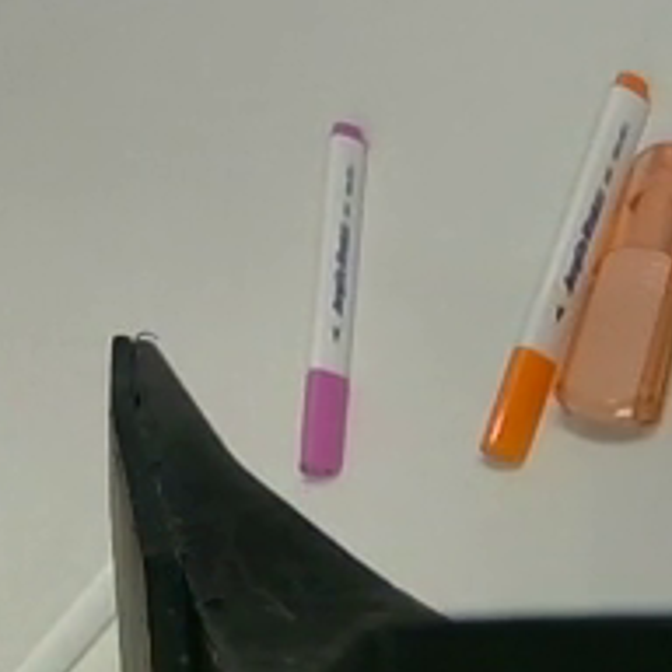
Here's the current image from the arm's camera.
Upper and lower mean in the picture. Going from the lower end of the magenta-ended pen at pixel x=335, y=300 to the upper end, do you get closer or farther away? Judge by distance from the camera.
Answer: Farther away.
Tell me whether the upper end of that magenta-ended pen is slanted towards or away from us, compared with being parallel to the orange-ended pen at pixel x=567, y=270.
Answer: Away from us.
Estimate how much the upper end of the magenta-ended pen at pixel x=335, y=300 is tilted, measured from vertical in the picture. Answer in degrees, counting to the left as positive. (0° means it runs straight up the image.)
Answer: -5
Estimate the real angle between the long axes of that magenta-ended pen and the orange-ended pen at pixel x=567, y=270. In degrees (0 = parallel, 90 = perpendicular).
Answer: 19 deg.
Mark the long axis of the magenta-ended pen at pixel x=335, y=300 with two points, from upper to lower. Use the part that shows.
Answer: x=350, y=123 and x=320, y=478
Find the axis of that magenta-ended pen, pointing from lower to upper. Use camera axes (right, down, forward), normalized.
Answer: [0.08, -0.87, 0.48]
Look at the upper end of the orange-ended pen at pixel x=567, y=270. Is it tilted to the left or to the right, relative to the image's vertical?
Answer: To the right.
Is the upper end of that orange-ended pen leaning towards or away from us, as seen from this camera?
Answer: Away from us.
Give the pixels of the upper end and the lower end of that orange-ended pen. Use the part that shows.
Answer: x=637, y=74 and x=498, y=462
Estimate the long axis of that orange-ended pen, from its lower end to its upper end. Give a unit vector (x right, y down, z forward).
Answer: [0.37, -0.88, 0.31]
